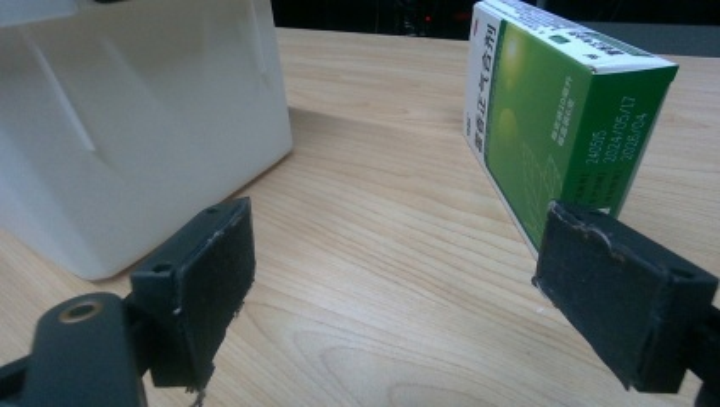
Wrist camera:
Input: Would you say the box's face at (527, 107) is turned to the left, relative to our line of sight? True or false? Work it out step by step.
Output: Normal (right, down, forward): x=-1.00, y=0.09, z=0.02
Result: True
